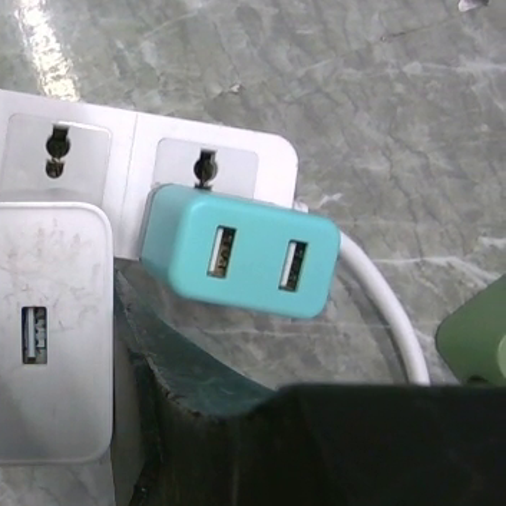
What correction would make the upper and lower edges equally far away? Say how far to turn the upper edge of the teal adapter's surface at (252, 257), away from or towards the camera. turn it 7 degrees away from the camera
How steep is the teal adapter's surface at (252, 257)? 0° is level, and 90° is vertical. 7 degrees
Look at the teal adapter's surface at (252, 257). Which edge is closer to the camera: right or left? left
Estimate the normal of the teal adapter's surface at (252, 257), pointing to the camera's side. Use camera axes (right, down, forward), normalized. x=0.27, y=0.10, z=-0.96
